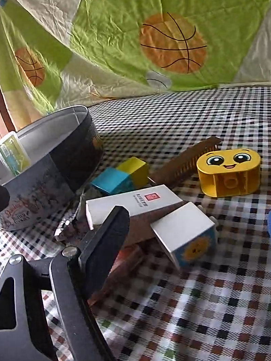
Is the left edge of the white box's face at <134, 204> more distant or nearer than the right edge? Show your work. Normal (right, down, forward): (-0.11, -0.90, -0.42)
Result: More distant.
